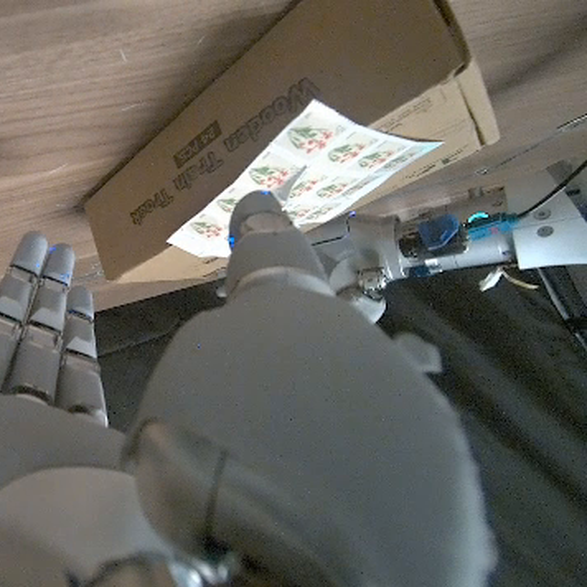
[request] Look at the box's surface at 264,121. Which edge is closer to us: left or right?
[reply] The right edge.
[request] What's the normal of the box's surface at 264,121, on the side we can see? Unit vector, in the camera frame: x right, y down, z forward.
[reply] [-0.30, 0.04, -0.95]
